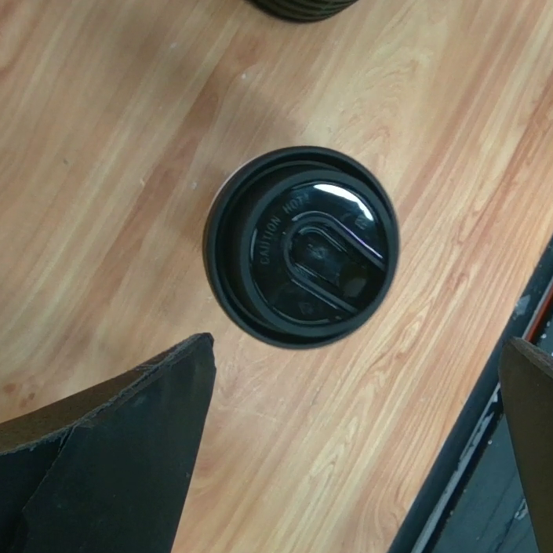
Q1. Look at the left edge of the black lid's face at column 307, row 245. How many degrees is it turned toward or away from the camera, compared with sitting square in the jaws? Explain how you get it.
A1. Normal (right, down, forward): (0.29, 0.17, -0.94)
Line between the fingertips: (0.99, 0.01, -0.16)
Result: toward by 26°

